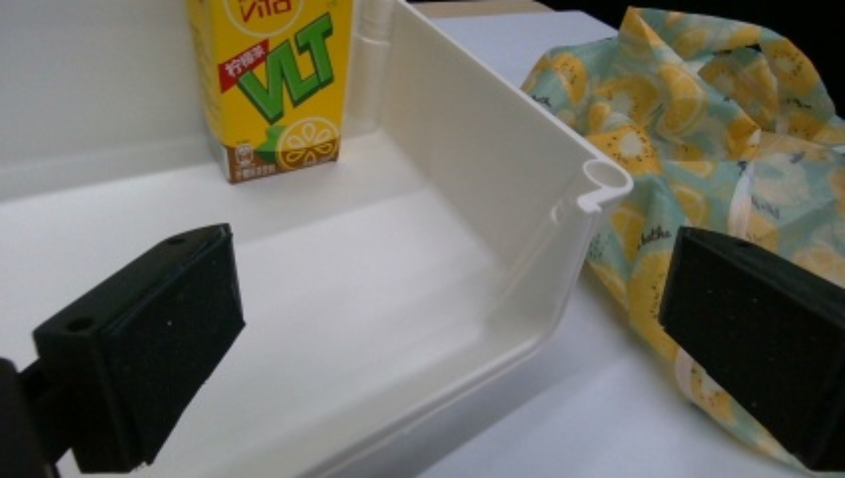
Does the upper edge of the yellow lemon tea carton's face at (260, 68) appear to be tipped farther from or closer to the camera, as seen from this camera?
Closer

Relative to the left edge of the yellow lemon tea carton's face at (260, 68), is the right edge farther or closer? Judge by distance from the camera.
Farther

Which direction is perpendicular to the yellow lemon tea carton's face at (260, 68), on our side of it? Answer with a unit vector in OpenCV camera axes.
(0.53, 0.66, -0.53)

